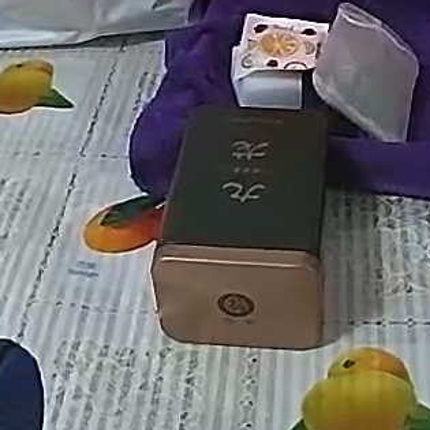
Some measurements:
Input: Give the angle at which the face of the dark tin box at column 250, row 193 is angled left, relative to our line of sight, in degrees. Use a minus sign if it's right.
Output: 3
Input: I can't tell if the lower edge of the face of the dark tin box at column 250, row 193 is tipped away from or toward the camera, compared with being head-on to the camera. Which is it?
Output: Toward.
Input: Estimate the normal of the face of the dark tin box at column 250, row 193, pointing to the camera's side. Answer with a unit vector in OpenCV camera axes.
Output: (-0.06, -0.71, -0.70)
